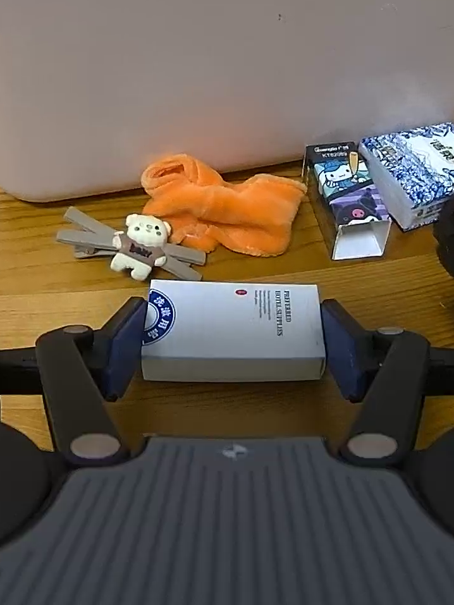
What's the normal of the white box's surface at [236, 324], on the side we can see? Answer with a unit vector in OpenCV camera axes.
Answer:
[0.00, -0.47, -0.88]
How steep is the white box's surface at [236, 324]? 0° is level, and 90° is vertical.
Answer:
5°.
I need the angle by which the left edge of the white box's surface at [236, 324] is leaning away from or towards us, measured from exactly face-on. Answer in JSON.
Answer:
{"direction": "towards", "degrees": 1}
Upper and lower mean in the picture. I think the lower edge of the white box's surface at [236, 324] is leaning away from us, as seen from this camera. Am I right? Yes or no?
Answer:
No.
